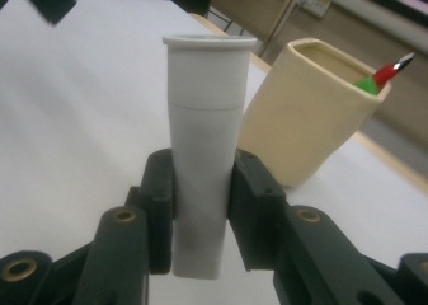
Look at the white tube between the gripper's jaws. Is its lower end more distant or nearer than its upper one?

More distant

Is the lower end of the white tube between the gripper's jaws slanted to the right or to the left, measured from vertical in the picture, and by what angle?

2° to the left

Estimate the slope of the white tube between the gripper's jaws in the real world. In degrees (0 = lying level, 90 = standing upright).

63°

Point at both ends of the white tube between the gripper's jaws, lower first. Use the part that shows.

199,278 and 206,35

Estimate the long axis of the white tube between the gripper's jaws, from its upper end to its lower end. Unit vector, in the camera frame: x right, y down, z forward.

x=-0.04, y=0.91, z=0.41

